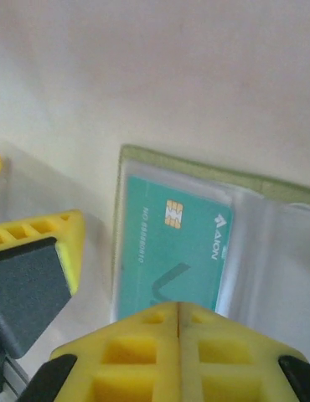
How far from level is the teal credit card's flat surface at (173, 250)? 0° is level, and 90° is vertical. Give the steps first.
Normal (right, down, forward): (-0.62, 0.17, -0.76)
Up: (-0.64, 0.18, -0.75)
Result: 1°
